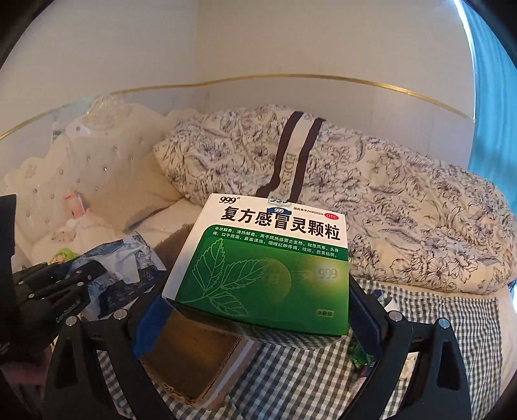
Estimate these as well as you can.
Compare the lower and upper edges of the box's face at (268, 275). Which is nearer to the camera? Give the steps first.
Normal (right, down, forward): (-0.01, -0.66, -0.75)
Result: lower

